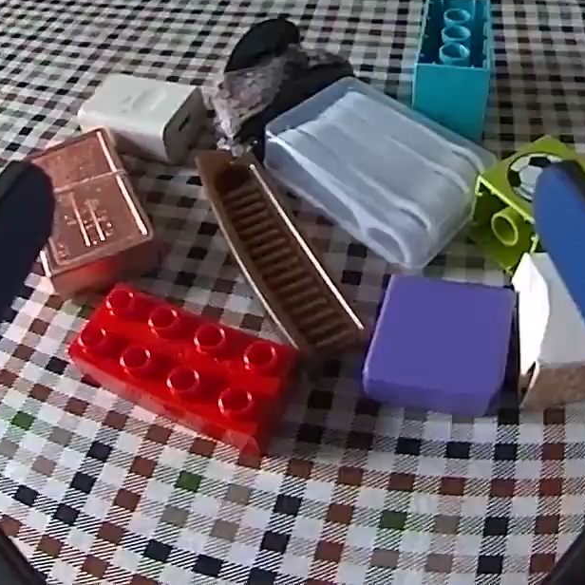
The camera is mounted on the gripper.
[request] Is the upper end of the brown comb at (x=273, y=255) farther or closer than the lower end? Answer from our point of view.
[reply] Farther
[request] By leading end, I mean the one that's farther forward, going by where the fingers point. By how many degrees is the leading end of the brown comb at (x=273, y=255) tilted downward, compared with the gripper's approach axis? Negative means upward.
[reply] -14
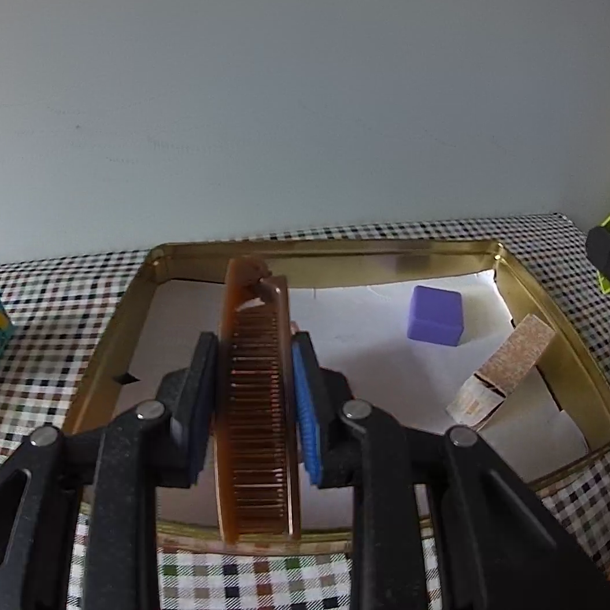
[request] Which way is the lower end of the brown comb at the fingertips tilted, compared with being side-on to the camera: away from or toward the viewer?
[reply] Toward
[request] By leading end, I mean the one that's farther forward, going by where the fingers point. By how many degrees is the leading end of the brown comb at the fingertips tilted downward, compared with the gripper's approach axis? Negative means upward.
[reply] -33
